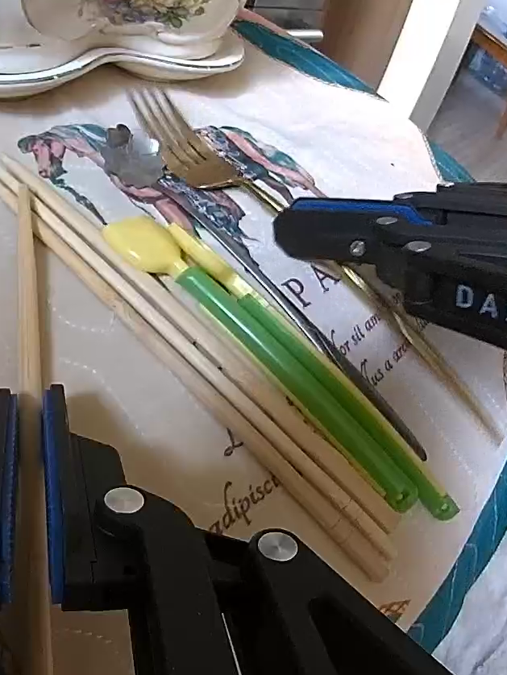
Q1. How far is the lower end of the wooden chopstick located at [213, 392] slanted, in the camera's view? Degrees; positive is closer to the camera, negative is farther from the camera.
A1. 8

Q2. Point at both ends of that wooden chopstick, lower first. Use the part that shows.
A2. [385, 577] and [28, 209]

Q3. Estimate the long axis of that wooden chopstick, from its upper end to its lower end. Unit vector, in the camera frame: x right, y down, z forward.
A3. x=0.73, y=0.68, z=-0.12

